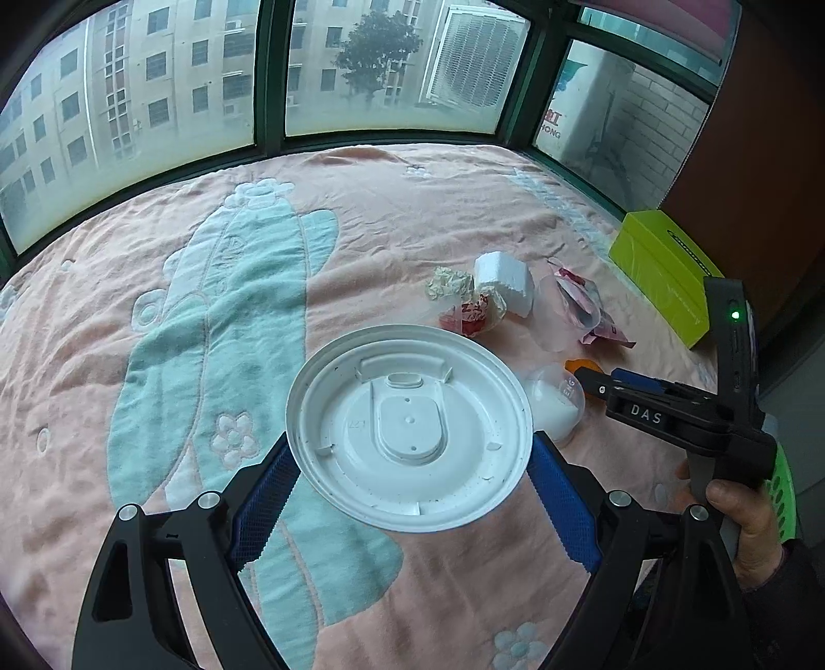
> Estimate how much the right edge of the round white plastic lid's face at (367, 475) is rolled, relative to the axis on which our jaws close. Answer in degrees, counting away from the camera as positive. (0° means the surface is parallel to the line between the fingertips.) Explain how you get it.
Normal (right, down, forward): [0.07, -0.68, -0.73]
Line between the fingertips: [1.00, 0.01, 0.02]
Result: 3
